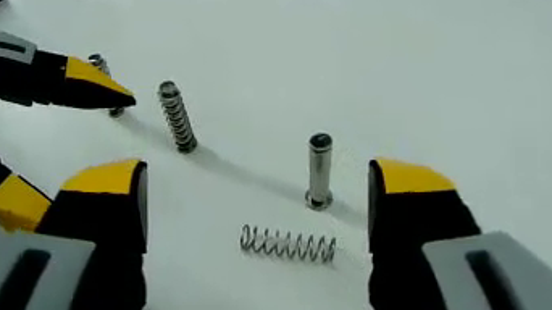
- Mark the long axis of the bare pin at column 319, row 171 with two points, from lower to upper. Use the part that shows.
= column 318, row 209 and column 320, row 133
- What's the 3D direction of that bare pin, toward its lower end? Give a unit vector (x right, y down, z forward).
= [0.07, 0.63, 0.77]
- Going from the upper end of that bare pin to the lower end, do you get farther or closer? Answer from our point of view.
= farther
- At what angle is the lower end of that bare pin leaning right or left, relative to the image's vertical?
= left by 2°
